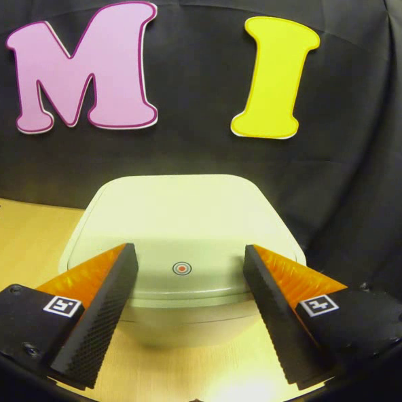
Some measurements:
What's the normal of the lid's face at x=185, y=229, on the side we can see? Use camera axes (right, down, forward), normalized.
(0.01, -0.81, -0.58)

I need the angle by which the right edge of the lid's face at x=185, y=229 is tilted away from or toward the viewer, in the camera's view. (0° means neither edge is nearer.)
toward the viewer by 3°

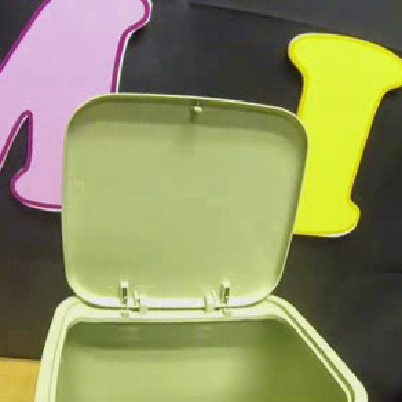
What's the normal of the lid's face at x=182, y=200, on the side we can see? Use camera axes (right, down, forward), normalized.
(0.16, 0.31, -0.94)

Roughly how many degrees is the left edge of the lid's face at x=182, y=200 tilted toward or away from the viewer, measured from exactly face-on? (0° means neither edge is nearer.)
toward the viewer by 8°

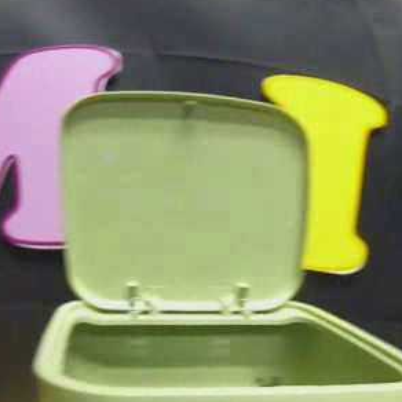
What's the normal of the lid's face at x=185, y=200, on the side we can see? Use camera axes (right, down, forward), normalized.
(0.21, 0.04, -0.98)

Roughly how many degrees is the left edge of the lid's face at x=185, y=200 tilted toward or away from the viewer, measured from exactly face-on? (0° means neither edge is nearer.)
toward the viewer by 10°

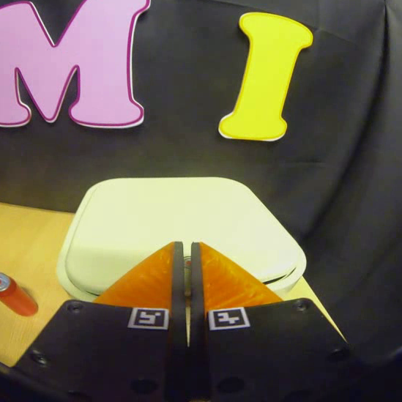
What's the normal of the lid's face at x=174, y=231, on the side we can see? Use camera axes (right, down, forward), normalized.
(0.06, -0.85, -0.53)

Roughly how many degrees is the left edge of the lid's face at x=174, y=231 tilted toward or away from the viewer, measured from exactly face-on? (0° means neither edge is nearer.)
toward the viewer by 1°

